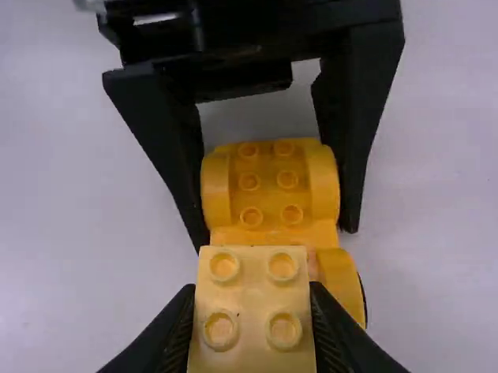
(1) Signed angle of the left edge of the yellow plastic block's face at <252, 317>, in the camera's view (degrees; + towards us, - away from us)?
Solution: -2
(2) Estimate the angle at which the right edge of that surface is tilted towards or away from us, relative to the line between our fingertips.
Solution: 1 degree towards
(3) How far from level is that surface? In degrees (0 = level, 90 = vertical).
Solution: 4 degrees
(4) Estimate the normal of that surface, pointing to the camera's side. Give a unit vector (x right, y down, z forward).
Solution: x=-0.04, y=-0.51, z=-0.86
